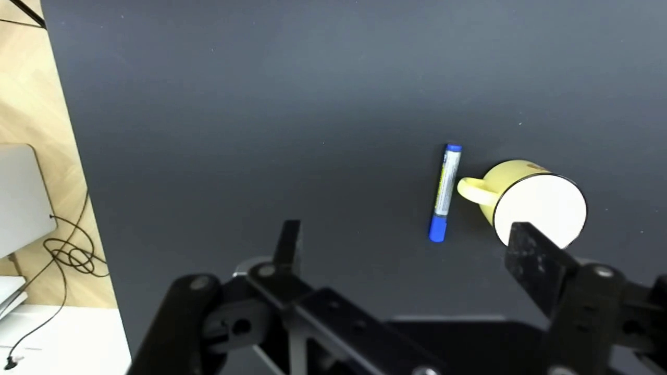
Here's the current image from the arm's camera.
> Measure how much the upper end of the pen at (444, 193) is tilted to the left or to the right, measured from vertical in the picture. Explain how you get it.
Ends: upper (454, 144); lower (435, 241)
Result: to the right by 11°
